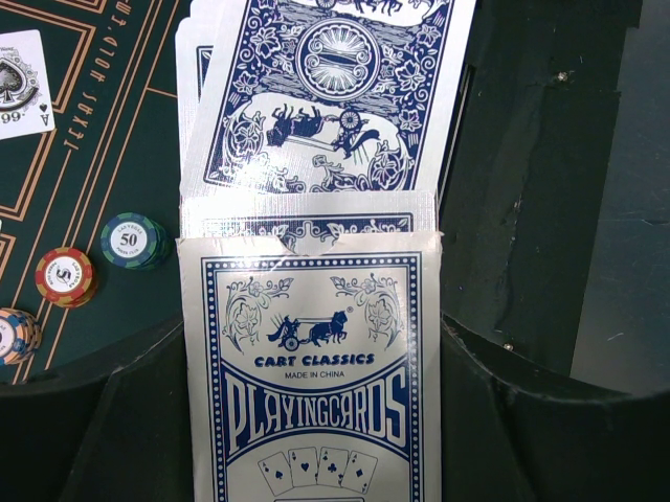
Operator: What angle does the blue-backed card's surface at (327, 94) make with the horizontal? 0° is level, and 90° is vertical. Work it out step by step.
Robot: Normal (right, down, forward): x=0.02, y=-0.06, z=-1.00
Up: x=0.08, y=-0.12, z=-0.99
Result: 5 deg
